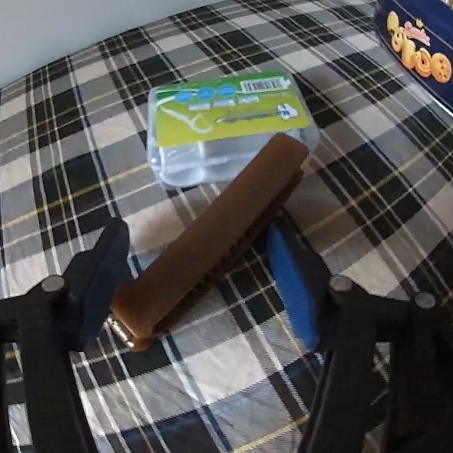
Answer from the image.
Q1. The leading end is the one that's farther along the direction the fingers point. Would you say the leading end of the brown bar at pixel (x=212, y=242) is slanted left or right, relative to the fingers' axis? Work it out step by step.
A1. Ends: upper (x=300, y=141); lower (x=118, y=335)
Axis, lower to upper (right, down, forward): [0.65, -0.72, 0.26]
Fingers: [-0.10, -0.50, 0.86]
Result: Right

